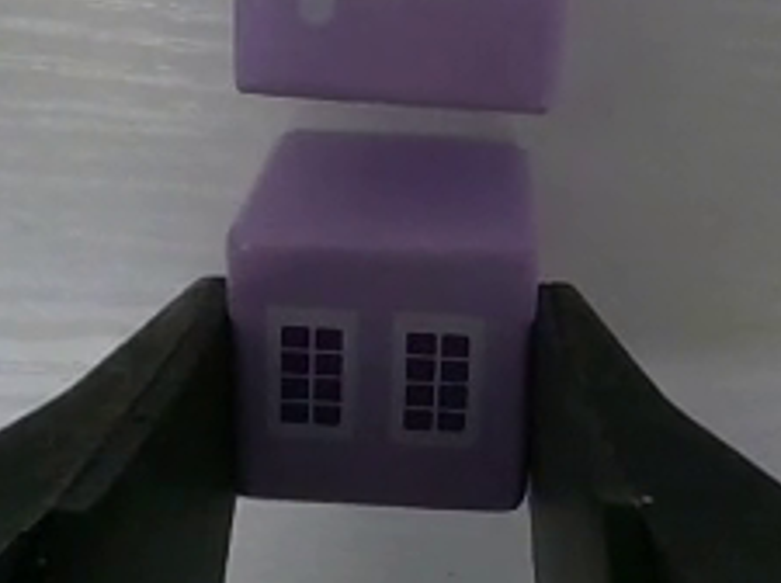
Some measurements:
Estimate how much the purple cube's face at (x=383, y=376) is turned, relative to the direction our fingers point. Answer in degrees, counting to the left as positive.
-1
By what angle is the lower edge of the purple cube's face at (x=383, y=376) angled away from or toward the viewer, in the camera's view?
25° away
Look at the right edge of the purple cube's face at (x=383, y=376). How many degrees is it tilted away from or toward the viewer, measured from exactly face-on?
2° toward
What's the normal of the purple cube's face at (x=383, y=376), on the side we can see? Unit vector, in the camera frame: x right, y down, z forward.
(-0.03, 0.37, -0.93)
